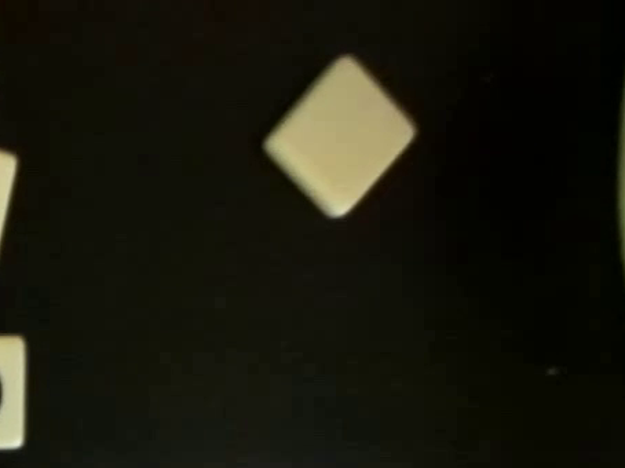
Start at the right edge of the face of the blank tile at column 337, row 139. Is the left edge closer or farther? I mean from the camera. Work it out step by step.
Normal (right, down, forward): x=0.52, y=-0.06, z=-0.85
Result: closer
